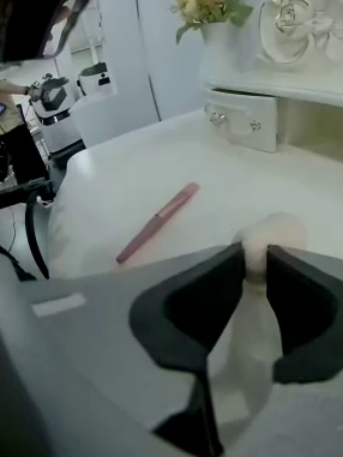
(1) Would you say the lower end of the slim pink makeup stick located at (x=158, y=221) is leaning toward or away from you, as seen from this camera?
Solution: toward
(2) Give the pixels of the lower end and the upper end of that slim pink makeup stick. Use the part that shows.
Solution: (x=117, y=263) and (x=197, y=183)
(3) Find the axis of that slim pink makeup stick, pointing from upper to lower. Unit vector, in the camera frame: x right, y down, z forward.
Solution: [-0.63, 0.70, -0.34]
